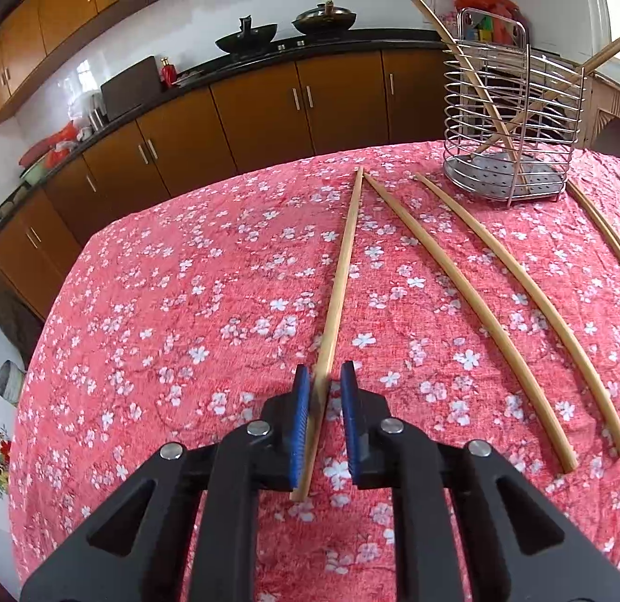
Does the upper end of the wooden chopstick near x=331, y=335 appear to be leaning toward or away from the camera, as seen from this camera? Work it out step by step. Ends: upper x=360, y=166; lower x=299, y=502
Axis, lower to upper (right, down, forward): [0.20, -0.78, 0.59]
Result: away from the camera
